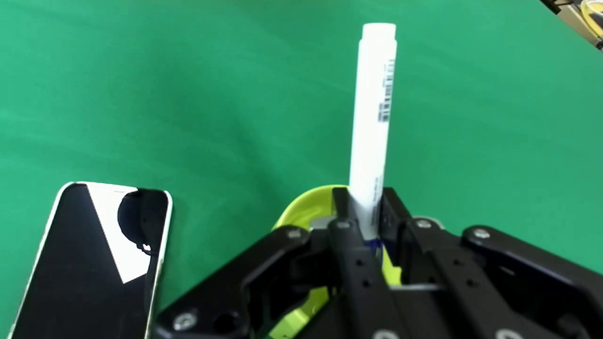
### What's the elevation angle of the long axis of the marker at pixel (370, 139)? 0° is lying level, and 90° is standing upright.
44°

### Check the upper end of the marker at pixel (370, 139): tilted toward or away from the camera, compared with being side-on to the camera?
Toward

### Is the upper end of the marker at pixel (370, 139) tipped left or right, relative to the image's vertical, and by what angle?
Right by 4°

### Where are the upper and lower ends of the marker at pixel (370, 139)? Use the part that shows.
(379, 23) and (361, 248)

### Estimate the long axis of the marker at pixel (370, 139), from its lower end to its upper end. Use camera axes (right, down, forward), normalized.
(0.01, -0.95, -0.30)

